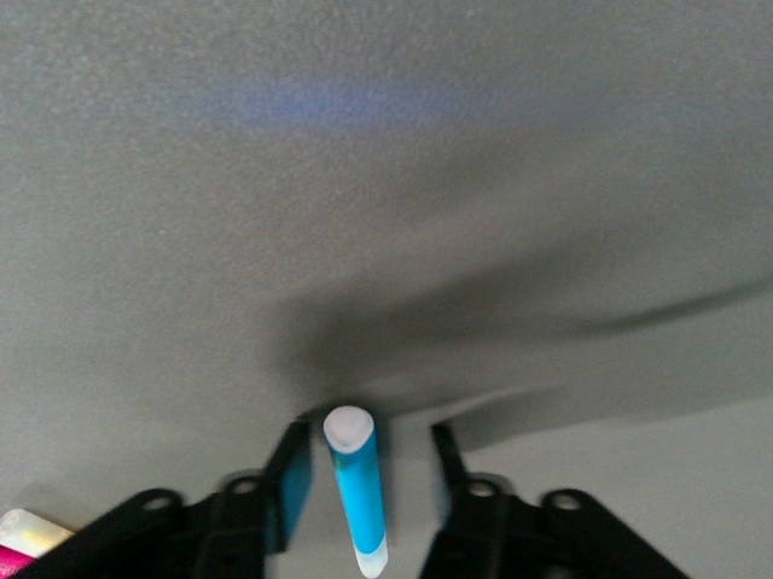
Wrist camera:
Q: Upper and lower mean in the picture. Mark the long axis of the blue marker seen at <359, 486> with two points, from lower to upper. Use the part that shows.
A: <376, 577> and <345, 406>
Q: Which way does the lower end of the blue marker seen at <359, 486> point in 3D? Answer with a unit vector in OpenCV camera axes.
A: (0.04, 0.73, 0.68)
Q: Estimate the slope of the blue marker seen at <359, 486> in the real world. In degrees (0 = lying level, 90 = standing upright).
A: 0 deg
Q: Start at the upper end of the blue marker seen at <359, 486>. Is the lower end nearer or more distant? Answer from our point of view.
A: more distant
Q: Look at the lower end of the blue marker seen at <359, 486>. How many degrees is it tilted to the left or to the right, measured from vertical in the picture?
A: right by 10 deg
